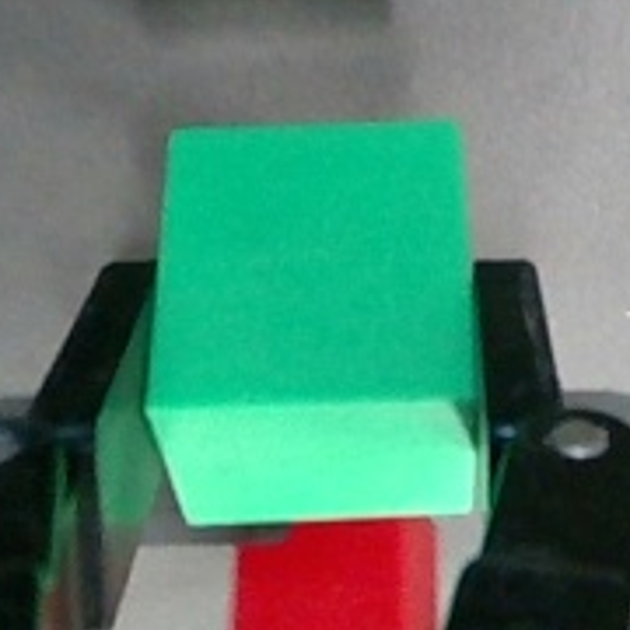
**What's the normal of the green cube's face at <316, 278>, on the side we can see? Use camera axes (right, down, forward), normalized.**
x=-0.05, y=-0.46, z=-0.89

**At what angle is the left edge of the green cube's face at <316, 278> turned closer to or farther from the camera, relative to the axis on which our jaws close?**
1 deg closer

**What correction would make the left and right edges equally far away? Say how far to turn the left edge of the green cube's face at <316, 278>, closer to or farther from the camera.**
turn it 3 deg closer to the camera

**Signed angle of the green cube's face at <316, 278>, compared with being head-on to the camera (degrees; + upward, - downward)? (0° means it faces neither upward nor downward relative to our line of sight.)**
29

